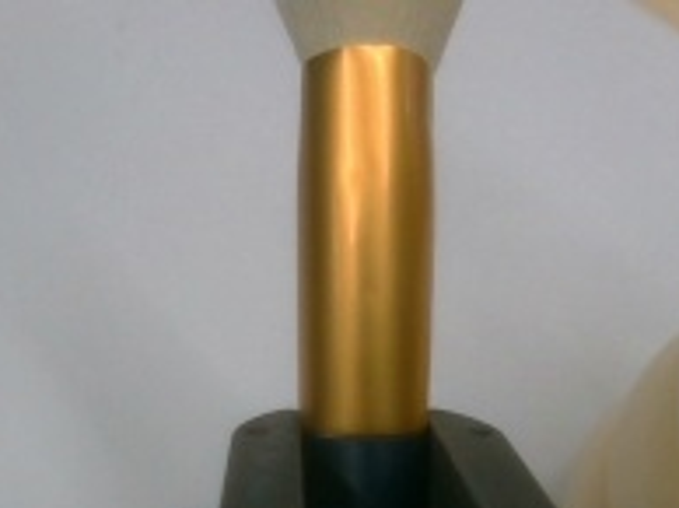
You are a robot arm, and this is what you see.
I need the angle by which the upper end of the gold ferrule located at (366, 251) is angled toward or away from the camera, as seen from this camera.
away by 5 deg
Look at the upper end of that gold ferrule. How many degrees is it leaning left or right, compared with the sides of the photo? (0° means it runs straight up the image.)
right by 1 deg
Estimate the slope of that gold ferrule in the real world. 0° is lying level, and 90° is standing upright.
33 deg
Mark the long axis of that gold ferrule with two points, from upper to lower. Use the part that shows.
(371, 46) and (362, 436)
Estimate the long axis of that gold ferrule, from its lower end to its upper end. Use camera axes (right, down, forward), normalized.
[0.01, -1.00, 0.08]
